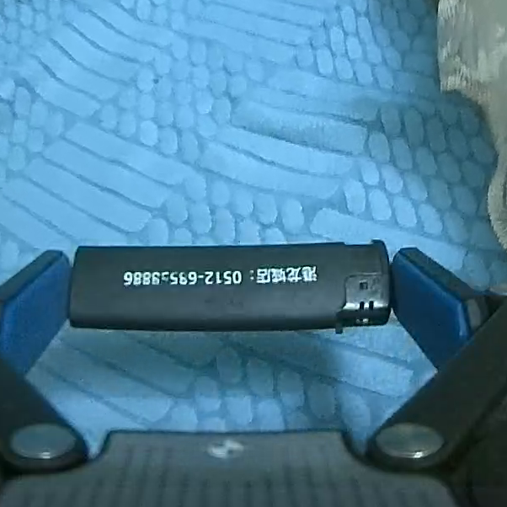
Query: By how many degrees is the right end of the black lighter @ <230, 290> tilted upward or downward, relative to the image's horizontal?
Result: Upward by 2°
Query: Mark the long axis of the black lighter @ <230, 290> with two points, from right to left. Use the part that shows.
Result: <393, 280> and <67, 291>
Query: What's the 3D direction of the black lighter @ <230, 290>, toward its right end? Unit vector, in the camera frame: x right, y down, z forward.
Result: x=1.00, y=-0.04, z=0.01
